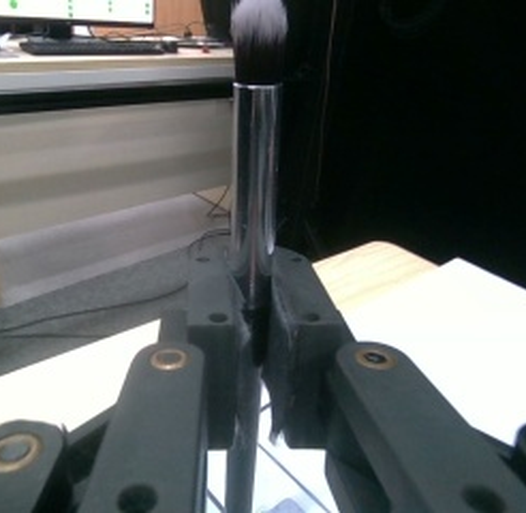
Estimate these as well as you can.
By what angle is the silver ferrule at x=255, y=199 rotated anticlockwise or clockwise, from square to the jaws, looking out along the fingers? 0°.
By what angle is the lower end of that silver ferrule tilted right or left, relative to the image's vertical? Left by 2°.
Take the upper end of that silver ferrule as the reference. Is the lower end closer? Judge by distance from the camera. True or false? False.
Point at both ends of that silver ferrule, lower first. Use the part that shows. x=251, y=308 and x=258, y=83
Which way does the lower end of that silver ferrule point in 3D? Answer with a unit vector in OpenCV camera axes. (-0.04, 0.94, 0.33)
